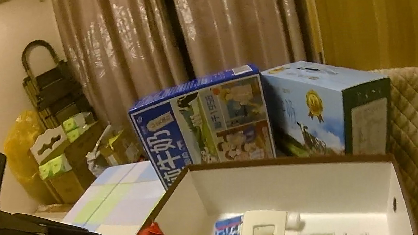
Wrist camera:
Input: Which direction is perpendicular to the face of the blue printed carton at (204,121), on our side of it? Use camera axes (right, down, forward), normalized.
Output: x=-0.01, y=0.33, z=-0.94
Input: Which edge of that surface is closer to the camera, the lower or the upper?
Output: The upper edge
